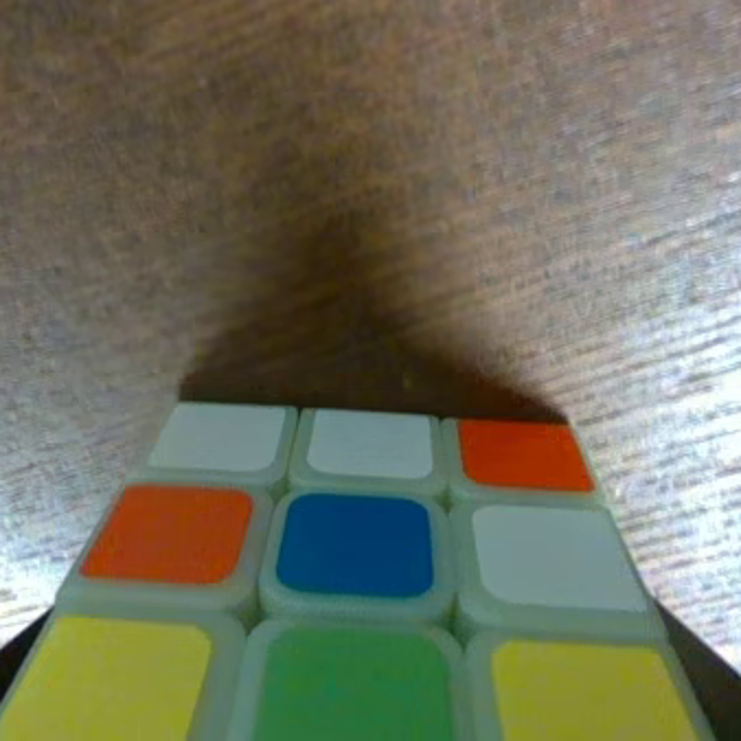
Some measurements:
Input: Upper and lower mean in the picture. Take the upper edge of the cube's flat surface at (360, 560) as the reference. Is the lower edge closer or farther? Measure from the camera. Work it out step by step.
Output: Normal (right, down, forward): [0.04, -0.87, -0.49]
Result: Closer.
